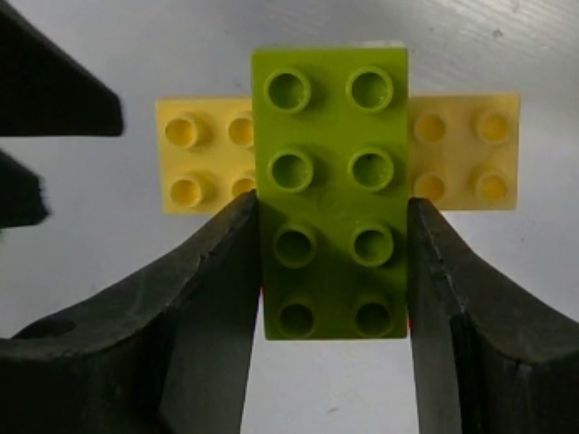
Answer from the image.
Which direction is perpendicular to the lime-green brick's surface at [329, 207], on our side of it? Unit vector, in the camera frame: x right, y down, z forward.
x=-0.06, y=0.28, z=-0.96
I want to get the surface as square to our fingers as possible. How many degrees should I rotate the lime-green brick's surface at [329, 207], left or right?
Turn it 4 deg left.
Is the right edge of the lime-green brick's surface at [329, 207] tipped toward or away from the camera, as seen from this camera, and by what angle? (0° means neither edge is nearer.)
0 deg.
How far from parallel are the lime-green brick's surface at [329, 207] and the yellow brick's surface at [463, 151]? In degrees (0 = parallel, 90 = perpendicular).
5 deg.
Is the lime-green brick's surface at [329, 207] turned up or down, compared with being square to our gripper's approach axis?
Up.
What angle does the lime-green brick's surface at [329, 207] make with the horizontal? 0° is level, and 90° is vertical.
25 deg.
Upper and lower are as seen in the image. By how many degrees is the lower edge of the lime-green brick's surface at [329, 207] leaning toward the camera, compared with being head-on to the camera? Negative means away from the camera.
-15
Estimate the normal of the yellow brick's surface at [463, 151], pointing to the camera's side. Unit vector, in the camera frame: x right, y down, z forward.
x=0.02, y=0.26, z=-0.97
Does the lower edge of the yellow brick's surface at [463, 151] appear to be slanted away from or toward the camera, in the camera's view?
Away.
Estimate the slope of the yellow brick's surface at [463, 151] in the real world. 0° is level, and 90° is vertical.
29 deg.
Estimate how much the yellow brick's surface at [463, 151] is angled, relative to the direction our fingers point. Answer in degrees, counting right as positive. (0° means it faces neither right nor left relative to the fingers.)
10
